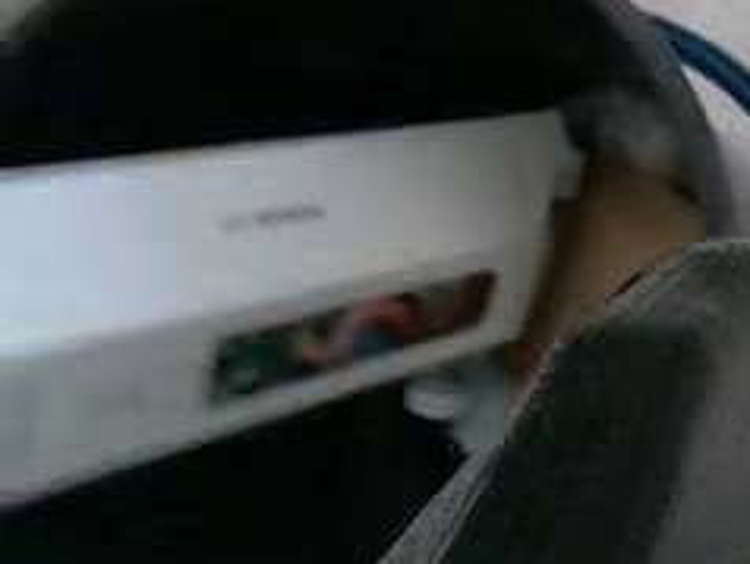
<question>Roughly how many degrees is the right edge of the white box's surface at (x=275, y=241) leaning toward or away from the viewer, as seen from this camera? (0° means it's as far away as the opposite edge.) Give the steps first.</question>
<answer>Normal (right, down, forward): x=0.51, y=-0.07, z=-0.86
Result: 28 degrees away.</answer>
